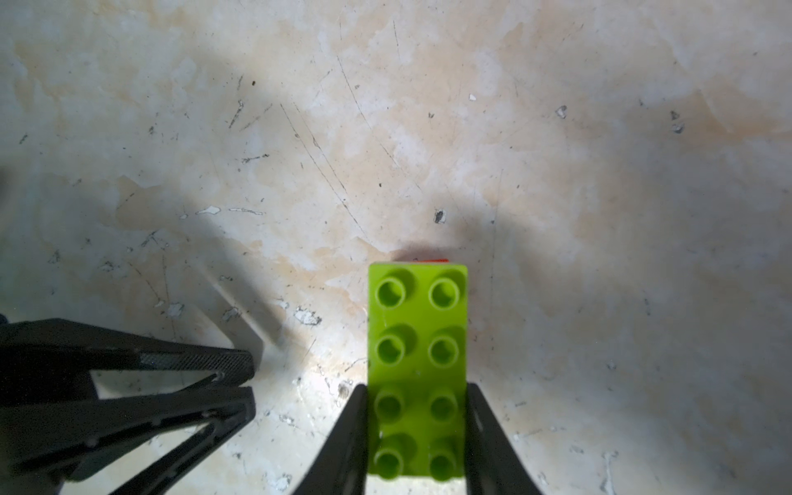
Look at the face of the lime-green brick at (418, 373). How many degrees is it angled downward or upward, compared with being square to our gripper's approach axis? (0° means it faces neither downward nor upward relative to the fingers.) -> 30° up
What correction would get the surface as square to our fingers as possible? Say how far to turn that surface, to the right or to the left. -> 0°
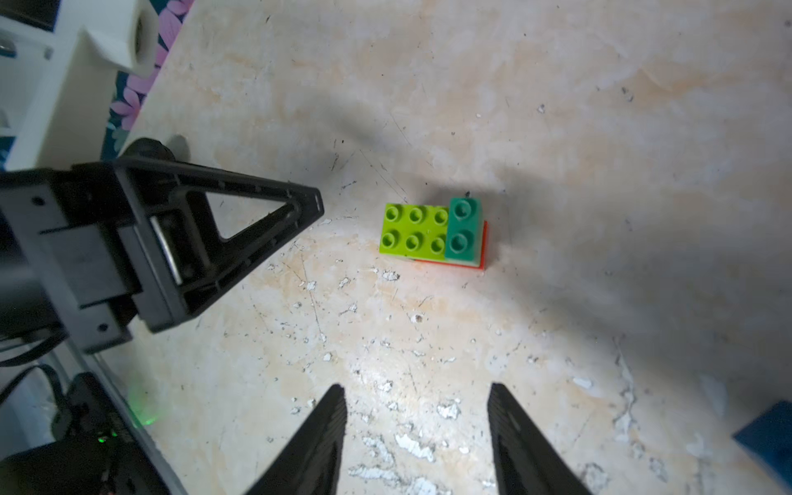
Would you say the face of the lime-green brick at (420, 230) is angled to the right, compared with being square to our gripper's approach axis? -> no
